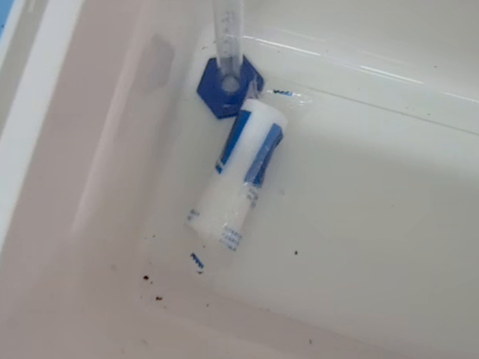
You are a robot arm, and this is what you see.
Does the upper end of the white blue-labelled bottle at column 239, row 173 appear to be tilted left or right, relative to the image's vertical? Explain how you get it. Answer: Ends: upper column 269, row 103; lower column 208, row 243
Result: right
